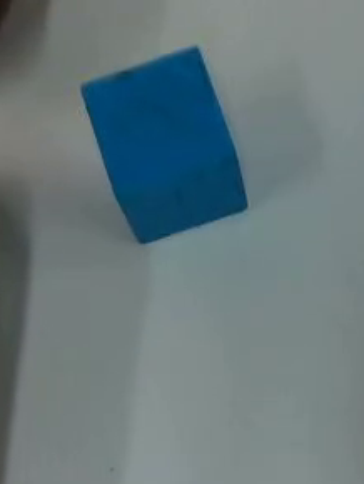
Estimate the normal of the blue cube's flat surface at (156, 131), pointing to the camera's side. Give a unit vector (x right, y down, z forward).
(-0.15, -0.41, -0.90)
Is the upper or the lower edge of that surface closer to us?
lower
